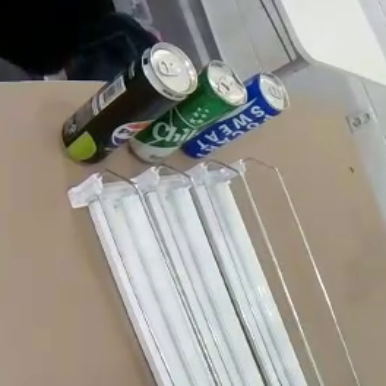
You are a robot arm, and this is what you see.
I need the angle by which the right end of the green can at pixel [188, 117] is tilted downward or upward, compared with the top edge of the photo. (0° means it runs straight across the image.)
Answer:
39° up
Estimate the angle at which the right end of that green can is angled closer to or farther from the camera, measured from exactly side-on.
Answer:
37° closer
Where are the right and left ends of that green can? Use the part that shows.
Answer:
[239, 78] and [138, 158]
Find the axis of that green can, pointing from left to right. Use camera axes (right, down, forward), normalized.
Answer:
[0.63, -0.43, -0.65]
